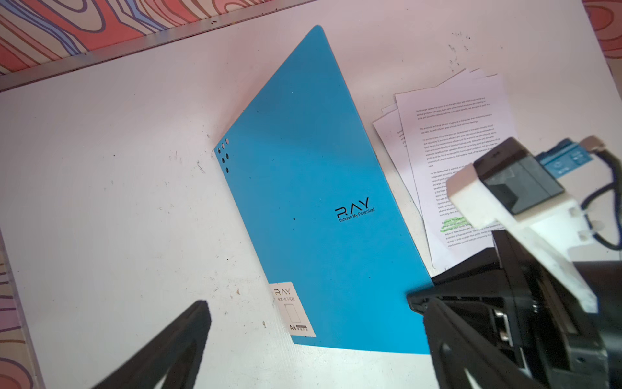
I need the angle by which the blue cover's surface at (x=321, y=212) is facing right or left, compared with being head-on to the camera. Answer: 38° left
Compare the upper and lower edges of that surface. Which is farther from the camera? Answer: Lower
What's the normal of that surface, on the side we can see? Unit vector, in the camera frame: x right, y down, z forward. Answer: (-0.61, 0.28, -0.74)
